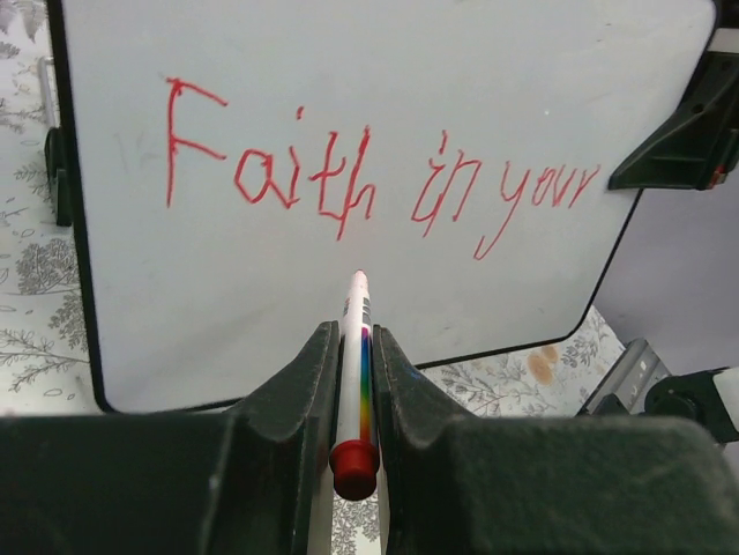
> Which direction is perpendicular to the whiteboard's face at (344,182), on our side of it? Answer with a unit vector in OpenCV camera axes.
x=0.46, y=0.46, z=-0.76
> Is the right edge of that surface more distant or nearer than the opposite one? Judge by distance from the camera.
More distant
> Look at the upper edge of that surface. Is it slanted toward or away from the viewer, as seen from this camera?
Toward the viewer
